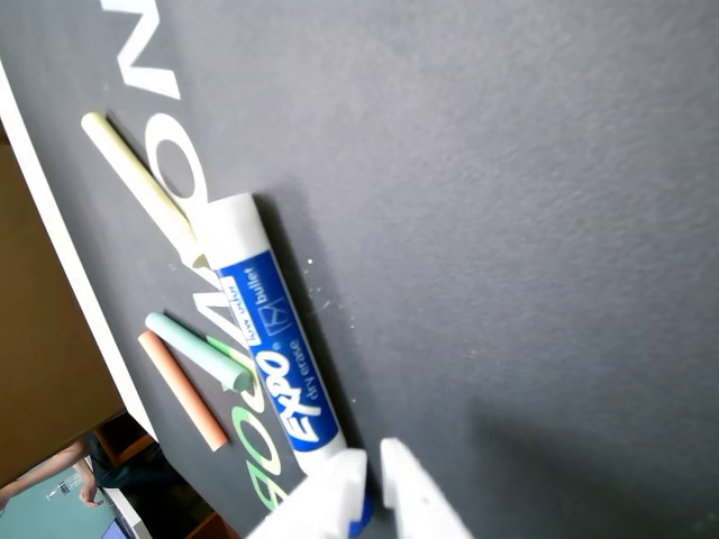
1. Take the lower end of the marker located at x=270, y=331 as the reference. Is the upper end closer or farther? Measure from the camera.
Closer
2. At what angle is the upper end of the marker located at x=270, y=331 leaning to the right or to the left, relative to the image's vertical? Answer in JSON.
{"direction": "left", "degrees": 21}
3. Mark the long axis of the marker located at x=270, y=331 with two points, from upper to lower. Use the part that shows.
x=220, y=199 and x=322, y=468
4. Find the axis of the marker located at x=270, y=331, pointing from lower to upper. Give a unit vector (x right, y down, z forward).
[-0.29, -0.94, -0.20]
